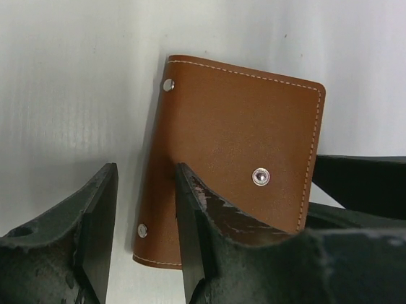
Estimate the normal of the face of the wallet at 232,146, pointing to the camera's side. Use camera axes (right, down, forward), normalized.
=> [0.26, 0.05, -0.96]
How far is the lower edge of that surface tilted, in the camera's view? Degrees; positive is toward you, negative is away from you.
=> -2
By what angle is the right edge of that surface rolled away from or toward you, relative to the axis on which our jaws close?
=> away by 5 deg
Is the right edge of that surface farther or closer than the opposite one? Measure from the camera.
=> farther
